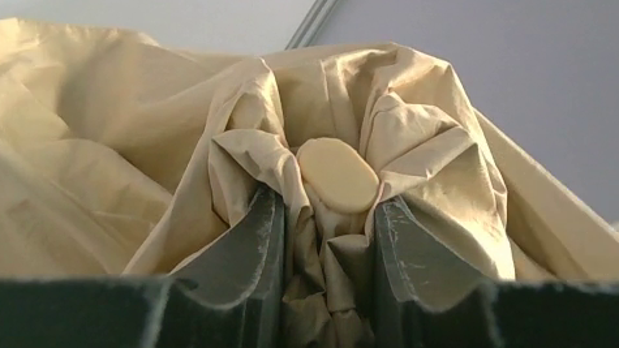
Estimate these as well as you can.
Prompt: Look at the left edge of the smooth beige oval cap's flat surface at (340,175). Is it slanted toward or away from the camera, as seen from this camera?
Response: Toward the camera.

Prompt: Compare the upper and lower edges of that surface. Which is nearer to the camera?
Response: The lower edge.

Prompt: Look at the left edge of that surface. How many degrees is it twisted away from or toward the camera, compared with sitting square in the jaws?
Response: 11 degrees toward the camera.

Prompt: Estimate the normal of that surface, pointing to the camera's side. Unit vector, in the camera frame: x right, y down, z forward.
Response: (0.14, -0.63, -0.77)

